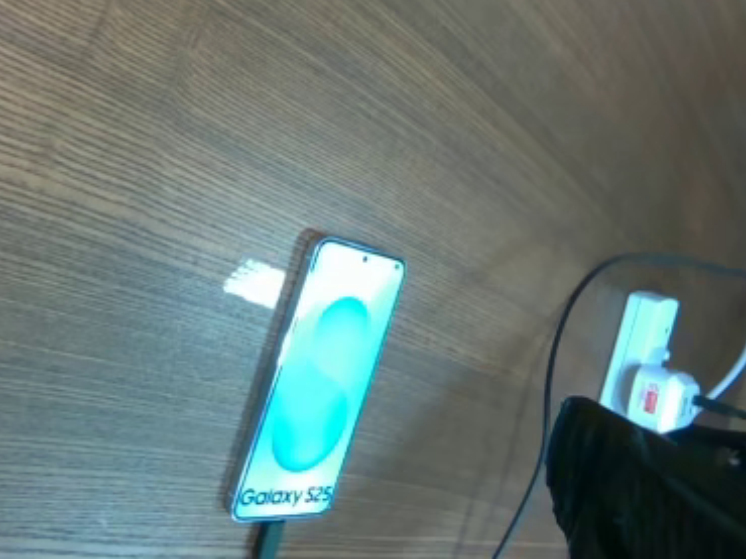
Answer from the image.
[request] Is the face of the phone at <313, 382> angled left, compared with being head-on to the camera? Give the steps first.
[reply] Normal (right, down, forward): x=0.70, y=0.27, z=-0.66
Result: no
